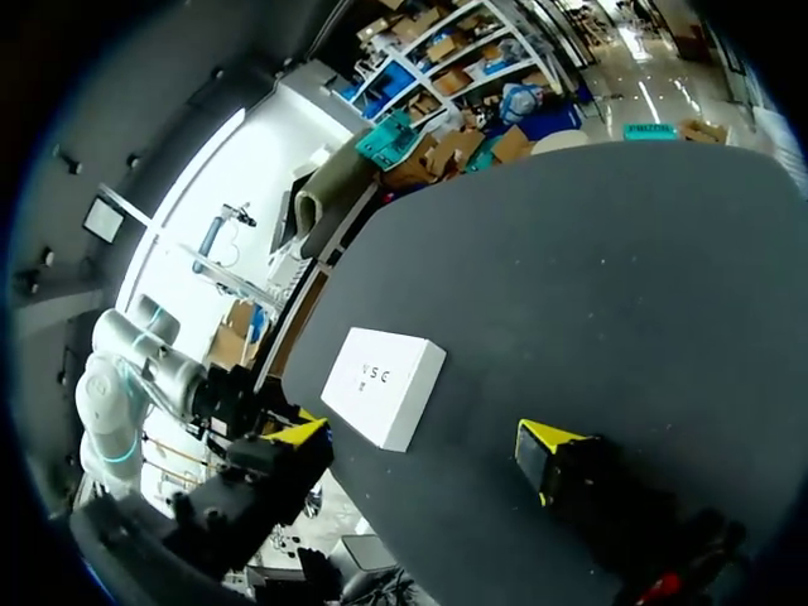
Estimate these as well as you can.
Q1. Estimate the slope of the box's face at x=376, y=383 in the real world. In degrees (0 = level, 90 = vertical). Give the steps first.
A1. Normal (right, down, forward): x=-0.71, y=-0.48, z=-0.51
Up: x=-0.69, y=-0.50, z=-0.52
Result: 2 degrees

